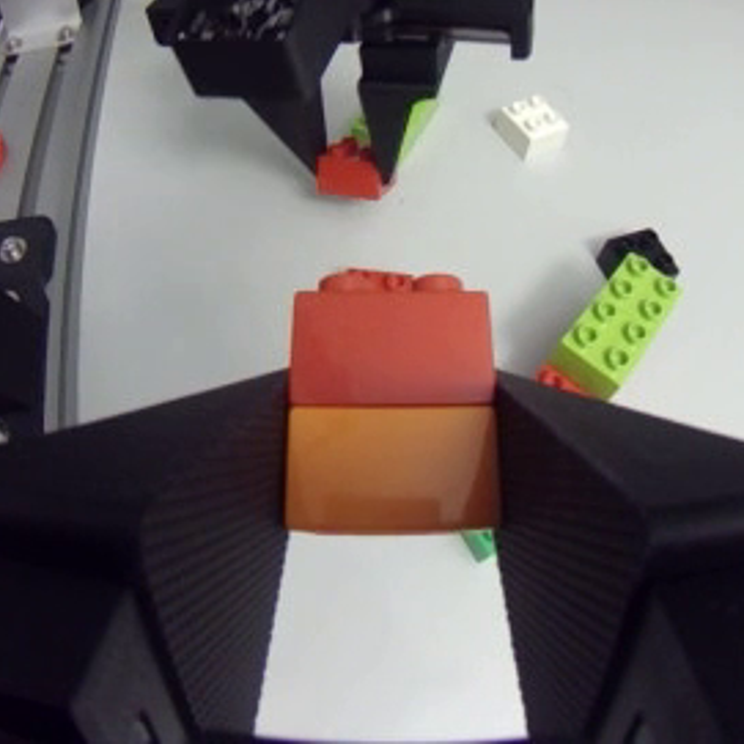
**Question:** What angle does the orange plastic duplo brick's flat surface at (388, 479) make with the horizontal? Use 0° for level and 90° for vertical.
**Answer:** 11°.

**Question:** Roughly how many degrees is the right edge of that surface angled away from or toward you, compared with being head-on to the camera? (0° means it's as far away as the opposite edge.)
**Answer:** 2° away from me.

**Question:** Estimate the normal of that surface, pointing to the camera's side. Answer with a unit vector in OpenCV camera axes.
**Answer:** (0.01, -0.26, -0.97)

